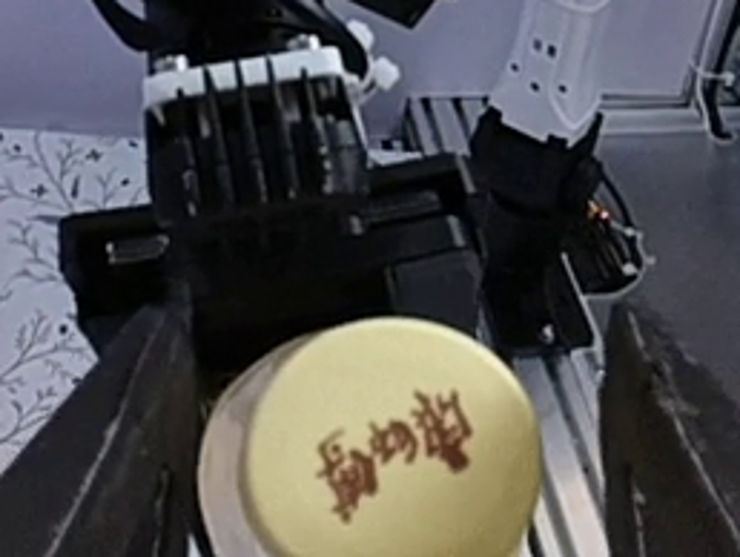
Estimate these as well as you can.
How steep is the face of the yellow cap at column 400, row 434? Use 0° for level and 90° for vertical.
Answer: 22 deg
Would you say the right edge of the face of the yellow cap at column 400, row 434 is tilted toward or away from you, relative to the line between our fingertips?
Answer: away from me
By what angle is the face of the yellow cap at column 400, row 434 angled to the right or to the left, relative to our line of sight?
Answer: 14 deg to the right
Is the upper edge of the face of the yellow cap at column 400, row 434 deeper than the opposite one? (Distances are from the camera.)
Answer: yes
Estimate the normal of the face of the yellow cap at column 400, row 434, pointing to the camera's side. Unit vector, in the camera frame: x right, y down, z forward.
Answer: (0.21, -0.39, -0.90)
